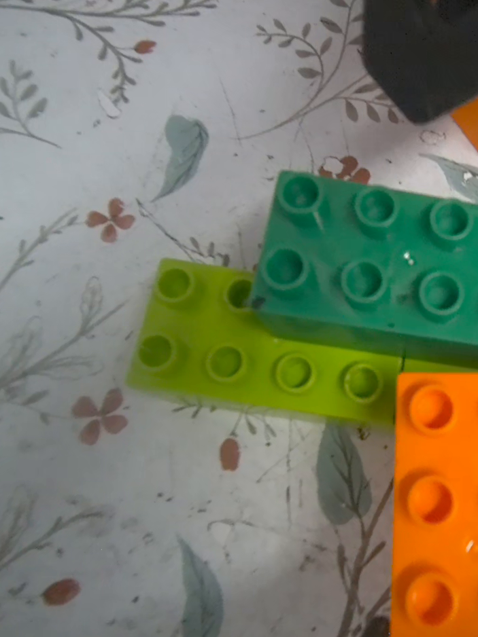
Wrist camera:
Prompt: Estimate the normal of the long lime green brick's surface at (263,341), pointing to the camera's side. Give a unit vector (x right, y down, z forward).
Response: [-0.42, -0.26, -0.87]

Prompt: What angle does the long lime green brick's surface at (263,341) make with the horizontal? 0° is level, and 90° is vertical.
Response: 5°

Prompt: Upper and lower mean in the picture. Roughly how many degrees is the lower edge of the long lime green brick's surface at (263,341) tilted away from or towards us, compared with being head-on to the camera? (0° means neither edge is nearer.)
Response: 14° towards us

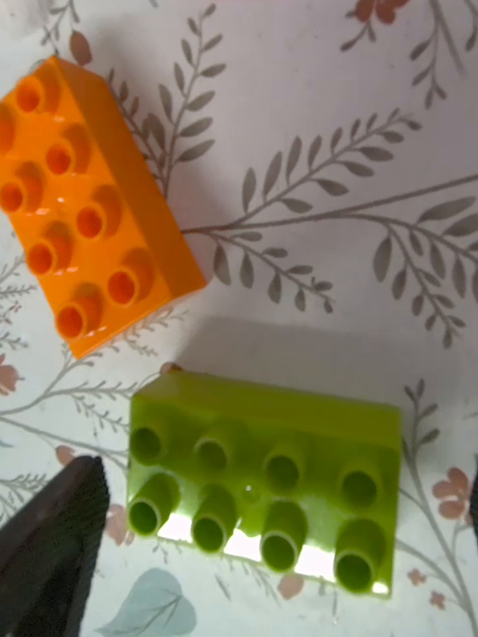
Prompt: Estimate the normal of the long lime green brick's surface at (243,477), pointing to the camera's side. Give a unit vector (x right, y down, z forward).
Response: [-0.32, 0.15, -0.94]

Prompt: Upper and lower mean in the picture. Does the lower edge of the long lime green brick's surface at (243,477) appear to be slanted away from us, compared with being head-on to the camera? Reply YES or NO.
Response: YES

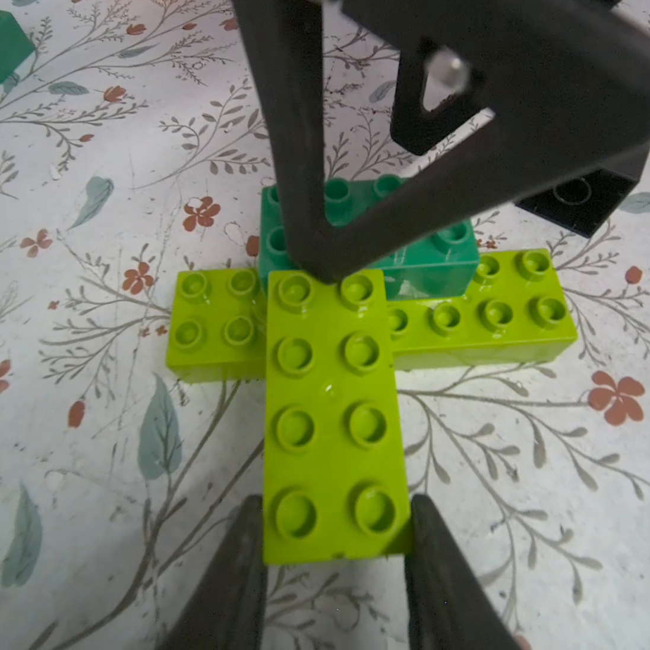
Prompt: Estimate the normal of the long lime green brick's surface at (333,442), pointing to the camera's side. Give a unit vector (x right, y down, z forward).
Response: [-0.01, -0.39, -0.92]

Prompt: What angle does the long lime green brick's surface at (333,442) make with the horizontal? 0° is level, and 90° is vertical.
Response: 3°

